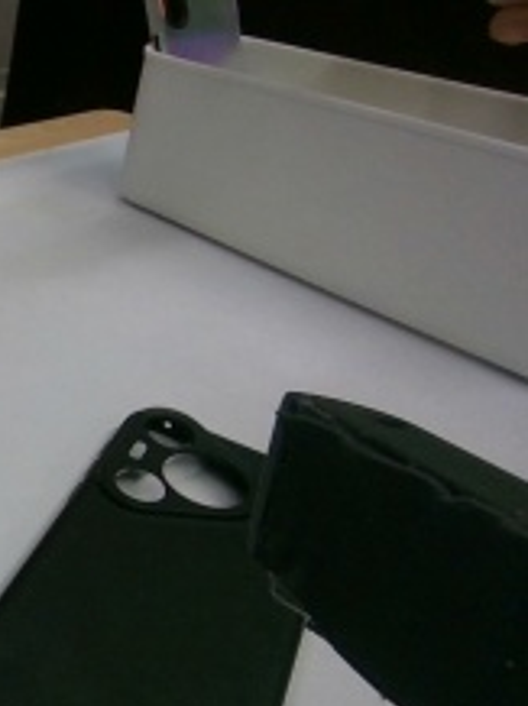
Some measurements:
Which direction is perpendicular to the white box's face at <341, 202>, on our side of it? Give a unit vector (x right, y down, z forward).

(-0.51, 0.33, -0.79)

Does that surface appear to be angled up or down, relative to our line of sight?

Down.

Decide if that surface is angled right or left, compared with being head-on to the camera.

Left.

